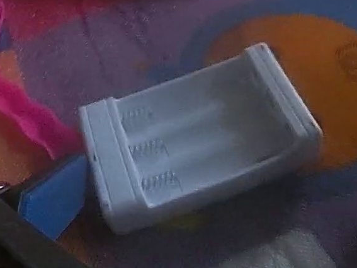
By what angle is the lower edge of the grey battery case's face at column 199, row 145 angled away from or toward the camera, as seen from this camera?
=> Toward the camera by 32 degrees
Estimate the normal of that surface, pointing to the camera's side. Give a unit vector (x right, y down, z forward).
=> (-0.14, -0.55, -0.82)
